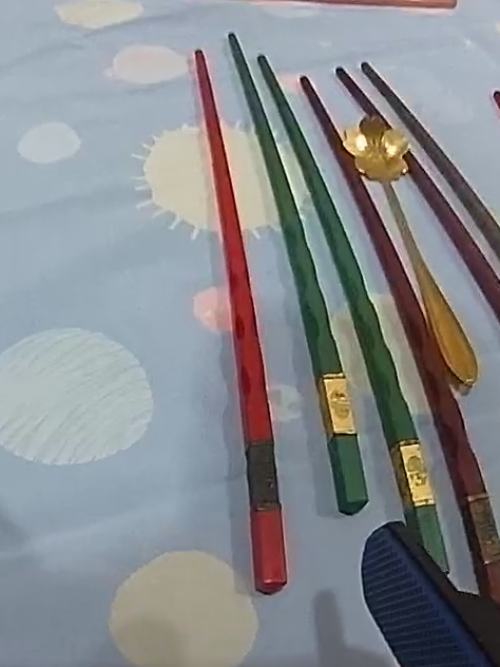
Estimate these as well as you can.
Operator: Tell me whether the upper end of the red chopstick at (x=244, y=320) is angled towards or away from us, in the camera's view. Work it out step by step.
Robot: Ends: upper (x=198, y=50); lower (x=271, y=593)
Axis, lower to upper (right, down, forward): x=-0.11, y=-0.82, z=0.57
Result: away
